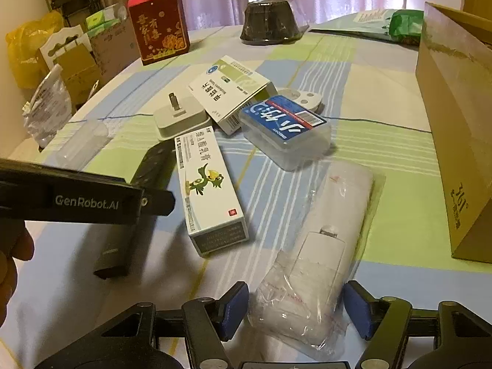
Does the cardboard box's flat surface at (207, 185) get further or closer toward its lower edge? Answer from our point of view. closer
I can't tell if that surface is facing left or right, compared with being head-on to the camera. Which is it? left
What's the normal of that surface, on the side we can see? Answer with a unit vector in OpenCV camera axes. (-0.17, -0.71, -0.68)
